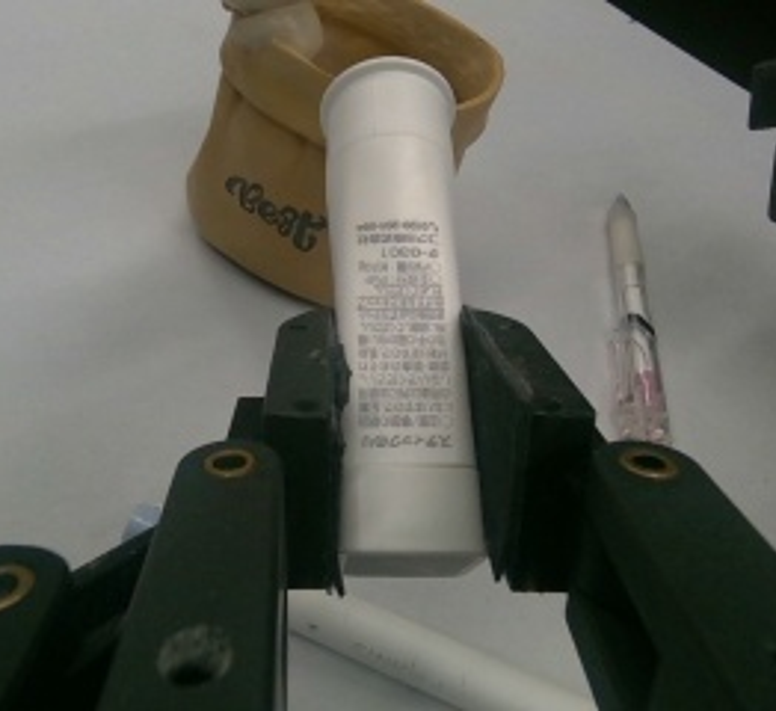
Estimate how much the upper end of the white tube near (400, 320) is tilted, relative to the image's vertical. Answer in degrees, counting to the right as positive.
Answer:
-4
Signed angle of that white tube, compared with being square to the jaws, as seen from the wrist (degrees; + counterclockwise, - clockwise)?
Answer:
2
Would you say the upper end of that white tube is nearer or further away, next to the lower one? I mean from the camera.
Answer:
further away
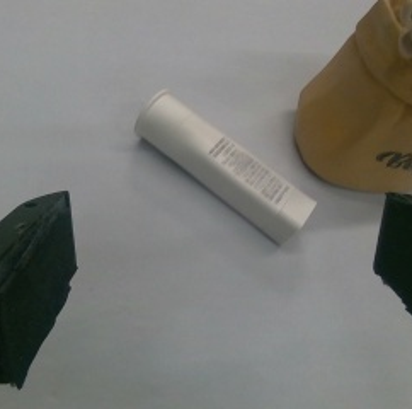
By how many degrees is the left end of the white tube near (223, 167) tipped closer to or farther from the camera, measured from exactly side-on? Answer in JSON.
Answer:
{"direction": "farther", "degrees": 6}
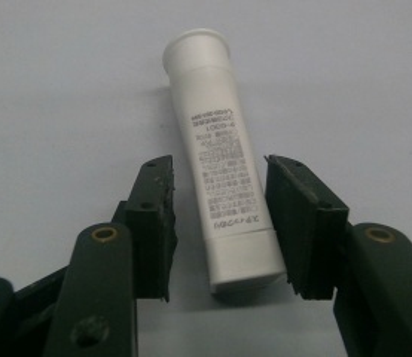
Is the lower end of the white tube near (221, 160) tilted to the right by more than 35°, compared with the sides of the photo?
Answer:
no
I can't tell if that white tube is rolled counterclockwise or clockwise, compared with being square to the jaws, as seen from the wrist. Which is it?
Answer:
CCW
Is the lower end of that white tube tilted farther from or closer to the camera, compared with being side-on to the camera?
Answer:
closer
